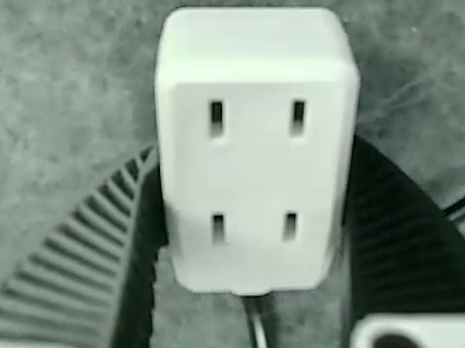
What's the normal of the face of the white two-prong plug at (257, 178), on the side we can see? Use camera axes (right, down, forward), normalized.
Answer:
[-0.01, 0.64, -0.76]
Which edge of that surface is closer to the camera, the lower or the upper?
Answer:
upper
